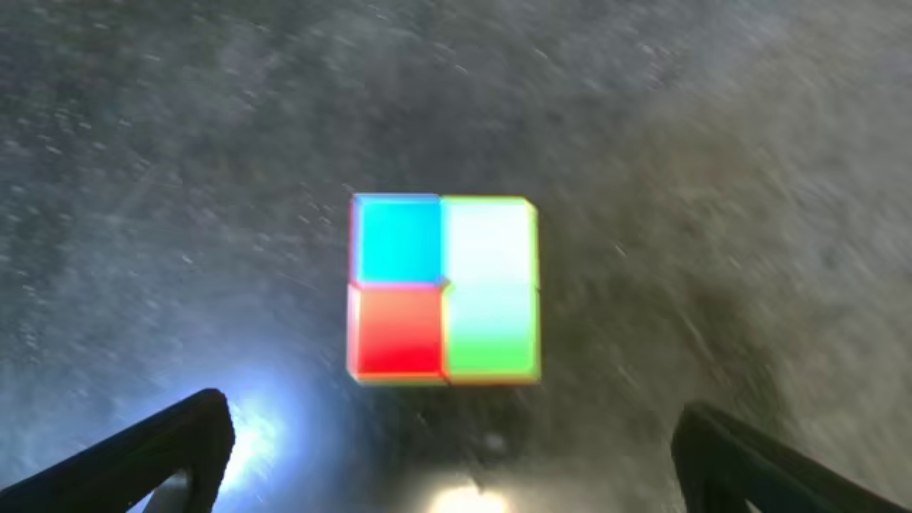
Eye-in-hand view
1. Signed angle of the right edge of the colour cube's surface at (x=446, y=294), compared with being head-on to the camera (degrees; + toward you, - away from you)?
-4
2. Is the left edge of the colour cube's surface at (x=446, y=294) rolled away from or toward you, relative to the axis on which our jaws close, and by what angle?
5 degrees toward
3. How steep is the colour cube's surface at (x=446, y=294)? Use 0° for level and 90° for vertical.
1 degree
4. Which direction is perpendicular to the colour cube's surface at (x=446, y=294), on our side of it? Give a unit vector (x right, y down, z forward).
[0.08, -0.18, -0.98]
